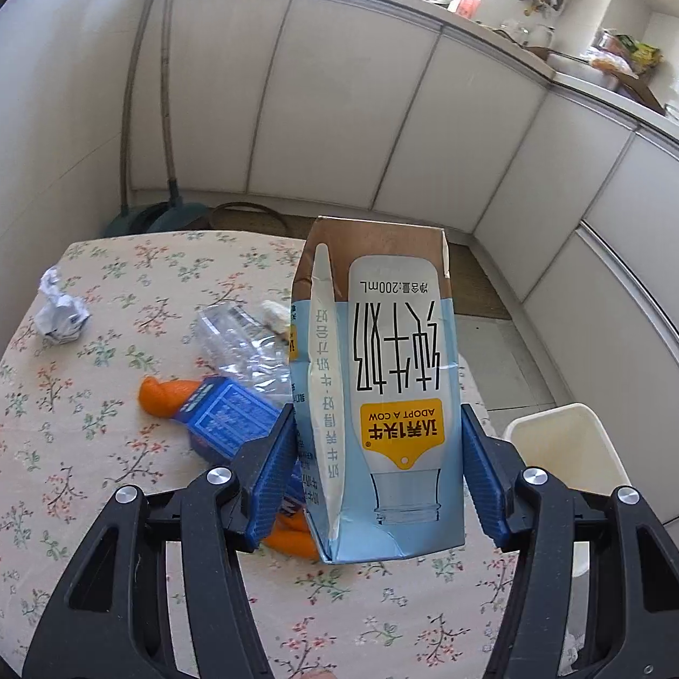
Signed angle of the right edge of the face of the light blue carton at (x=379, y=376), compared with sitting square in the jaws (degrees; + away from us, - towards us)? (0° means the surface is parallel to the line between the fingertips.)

3

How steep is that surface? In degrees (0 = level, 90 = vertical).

33°

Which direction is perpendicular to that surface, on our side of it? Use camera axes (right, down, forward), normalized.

x=-0.05, y=-0.15, z=-0.99

